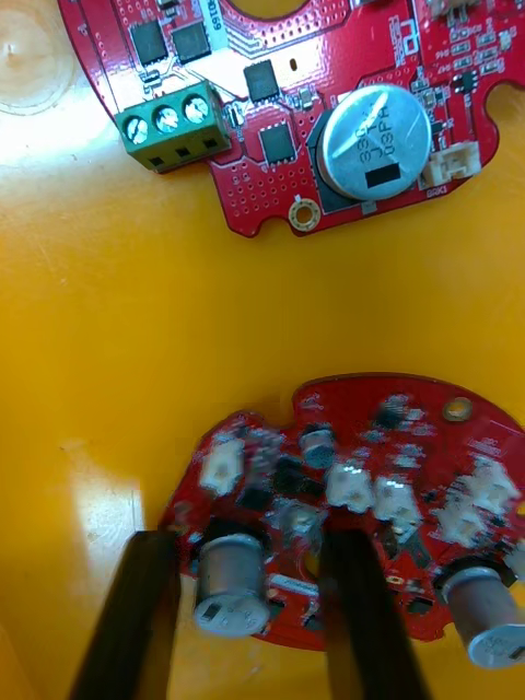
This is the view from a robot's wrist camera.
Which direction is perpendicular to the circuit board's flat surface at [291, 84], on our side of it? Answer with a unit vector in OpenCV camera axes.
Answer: [-0.03, 0.34, -0.94]
